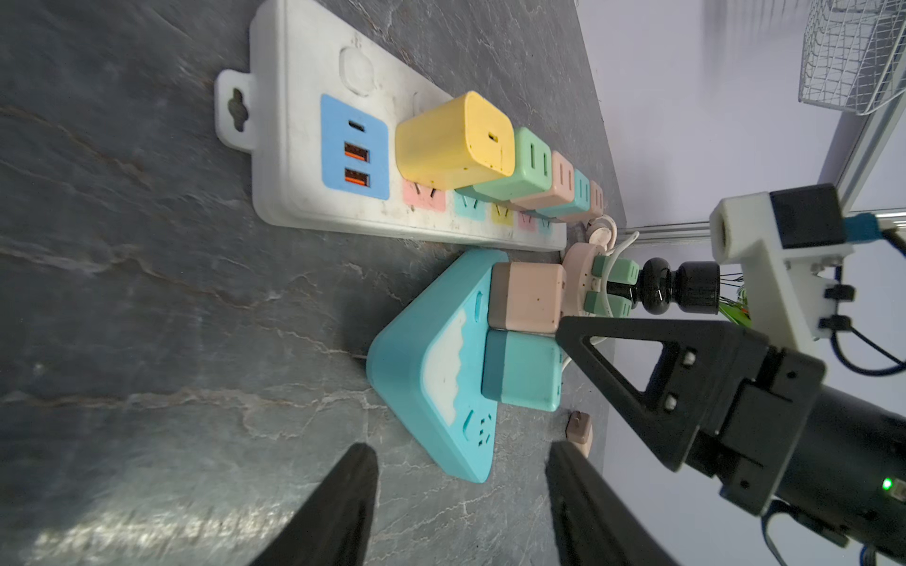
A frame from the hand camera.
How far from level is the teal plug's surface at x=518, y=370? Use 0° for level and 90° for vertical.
65°
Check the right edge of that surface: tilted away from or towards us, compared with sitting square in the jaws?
towards
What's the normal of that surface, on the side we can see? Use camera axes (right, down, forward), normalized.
[-0.21, -0.14, -0.97]
